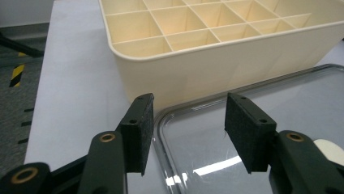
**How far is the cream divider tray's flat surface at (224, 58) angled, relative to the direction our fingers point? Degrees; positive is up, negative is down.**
-36

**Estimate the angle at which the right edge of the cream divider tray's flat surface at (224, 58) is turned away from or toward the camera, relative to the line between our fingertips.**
20 degrees away.

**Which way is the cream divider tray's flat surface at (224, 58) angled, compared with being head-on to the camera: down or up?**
Down.

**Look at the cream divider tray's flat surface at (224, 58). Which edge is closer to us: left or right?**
Left.

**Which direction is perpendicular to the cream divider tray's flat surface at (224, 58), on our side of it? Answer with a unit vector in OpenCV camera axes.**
x=0.34, y=0.76, z=-0.55

